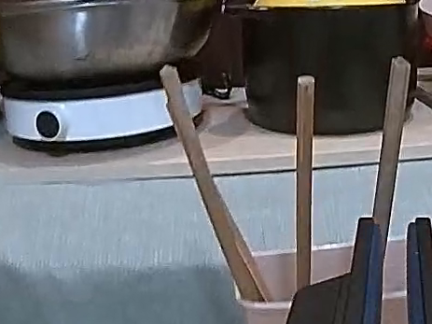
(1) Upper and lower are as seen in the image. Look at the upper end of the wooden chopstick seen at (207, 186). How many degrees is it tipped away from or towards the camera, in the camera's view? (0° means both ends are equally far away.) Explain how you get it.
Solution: Ends: upper (163, 66); lower (258, 303)
Axis, lower to upper (right, down, forward): (-0.33, -0.87, -0.36)
Result: 24° towards the camera
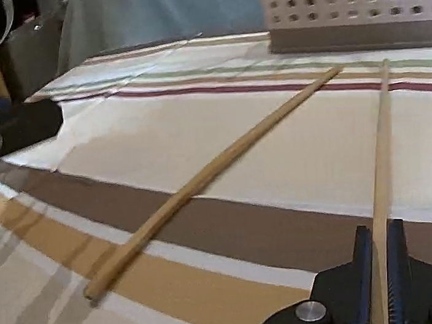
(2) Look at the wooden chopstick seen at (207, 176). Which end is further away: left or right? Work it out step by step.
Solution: Ends: right (342, 64); left (85, 295)
Axis, left to right (right, down, forward): (0.66, -0.55, 0.50)
Result: the right end
